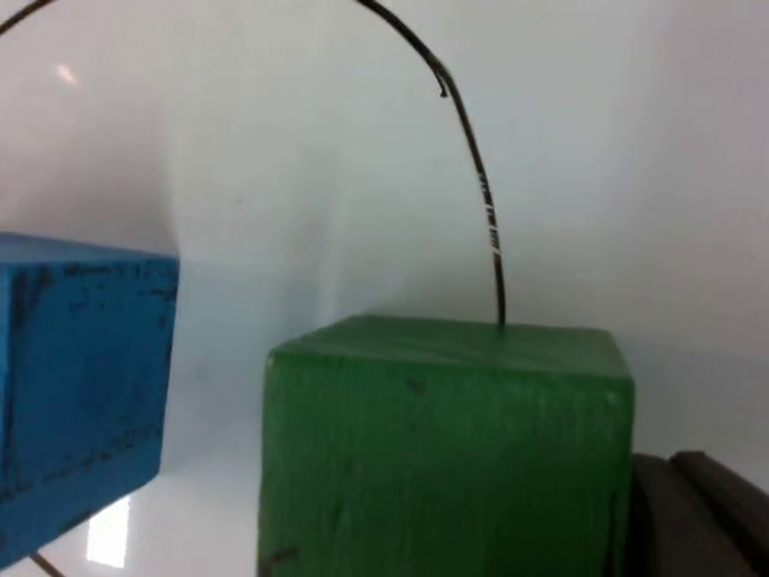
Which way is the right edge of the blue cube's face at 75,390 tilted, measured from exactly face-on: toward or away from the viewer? away
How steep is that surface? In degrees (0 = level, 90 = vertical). 90°
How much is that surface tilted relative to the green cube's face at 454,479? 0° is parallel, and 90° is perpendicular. 87°
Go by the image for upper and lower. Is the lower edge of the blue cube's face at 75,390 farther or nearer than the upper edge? farther
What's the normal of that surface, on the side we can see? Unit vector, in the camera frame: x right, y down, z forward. x=0.97, y=0.11, z=-0.22
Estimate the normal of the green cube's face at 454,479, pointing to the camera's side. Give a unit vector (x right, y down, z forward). x=-0.17, y=0.00, z=-0.99
